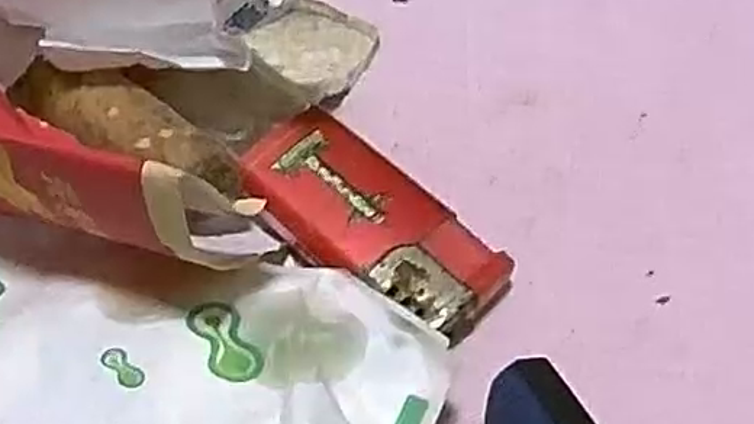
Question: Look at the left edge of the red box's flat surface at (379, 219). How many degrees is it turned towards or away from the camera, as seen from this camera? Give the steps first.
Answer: Normal (right, down, forward): x=0.08, y=-0.57, z=-0.82
Result: 6 degrees towards

